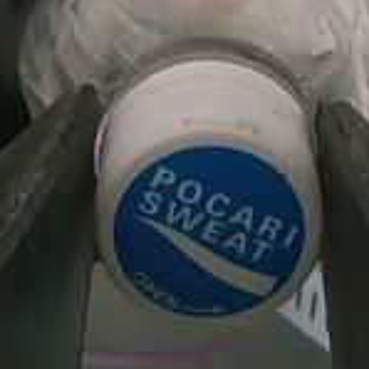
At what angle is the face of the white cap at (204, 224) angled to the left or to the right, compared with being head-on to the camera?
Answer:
1 degree right
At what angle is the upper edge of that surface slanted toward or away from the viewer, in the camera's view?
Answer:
26 degrees toward
